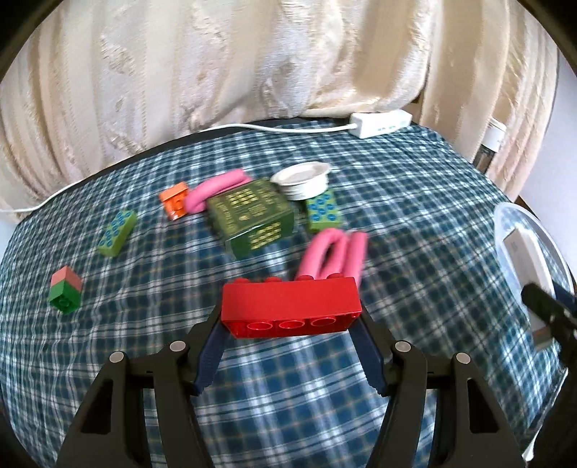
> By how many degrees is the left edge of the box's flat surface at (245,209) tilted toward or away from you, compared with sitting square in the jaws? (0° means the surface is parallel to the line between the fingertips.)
Away from me by 1 deg.
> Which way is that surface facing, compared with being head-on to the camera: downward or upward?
Upward.
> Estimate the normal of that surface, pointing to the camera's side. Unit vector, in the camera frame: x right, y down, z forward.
x=0.00, y=-0.68, z=-0.74
